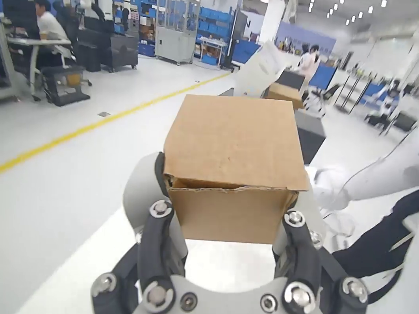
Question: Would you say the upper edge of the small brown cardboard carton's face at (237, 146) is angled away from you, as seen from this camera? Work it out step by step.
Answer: Normal (right, down, forward): x=-0.04, y=-0.64, z=-0.77
Result: Yep.

